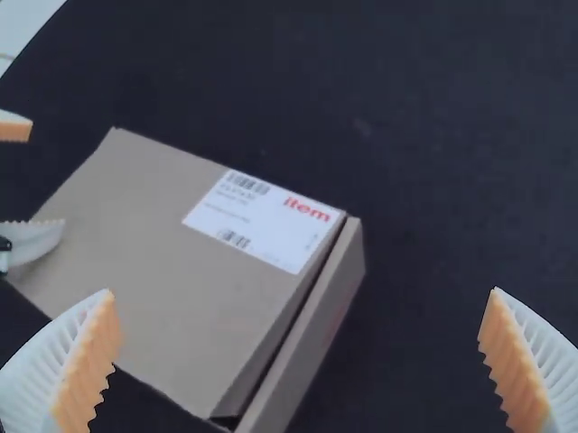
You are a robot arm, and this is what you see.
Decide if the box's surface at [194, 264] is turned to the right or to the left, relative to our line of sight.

left

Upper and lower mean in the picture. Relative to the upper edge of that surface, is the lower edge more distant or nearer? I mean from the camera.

nearer

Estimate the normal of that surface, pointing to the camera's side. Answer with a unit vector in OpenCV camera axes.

x=-0.21, y=-0.45, z=-0.87

